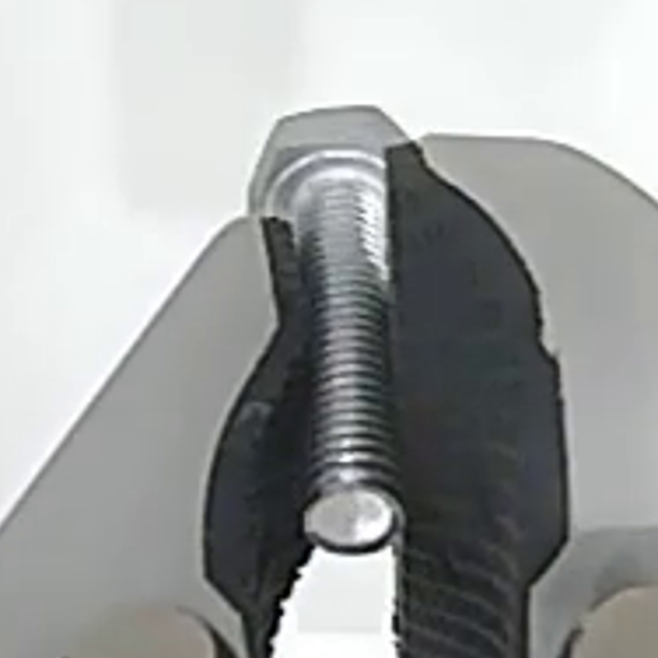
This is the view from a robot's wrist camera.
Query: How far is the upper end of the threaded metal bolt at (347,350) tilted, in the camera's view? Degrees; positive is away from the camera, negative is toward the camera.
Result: 9
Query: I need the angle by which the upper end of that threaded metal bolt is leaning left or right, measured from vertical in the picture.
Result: Left by 4°
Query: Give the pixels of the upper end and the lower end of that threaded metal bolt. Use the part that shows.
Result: (333,150) and (361,552)
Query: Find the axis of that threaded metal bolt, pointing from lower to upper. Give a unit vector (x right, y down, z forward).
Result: [-0.07, -0.98, 0.17]
